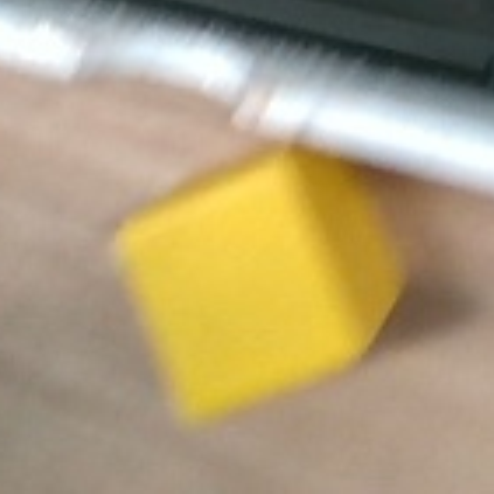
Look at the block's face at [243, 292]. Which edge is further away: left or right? left
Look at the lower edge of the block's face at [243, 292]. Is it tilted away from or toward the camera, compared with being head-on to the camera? away
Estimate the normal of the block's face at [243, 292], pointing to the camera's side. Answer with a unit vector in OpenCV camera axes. (-0.34, 0.35, -0.88)
